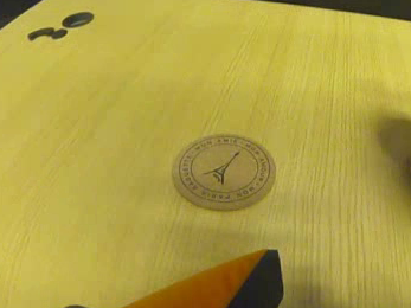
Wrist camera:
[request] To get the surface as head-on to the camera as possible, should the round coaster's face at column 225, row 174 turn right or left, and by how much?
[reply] turn it 5° right
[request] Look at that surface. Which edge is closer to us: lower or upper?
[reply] lower
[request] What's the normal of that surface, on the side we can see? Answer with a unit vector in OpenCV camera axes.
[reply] (-0.09, -0.64, -0.76)
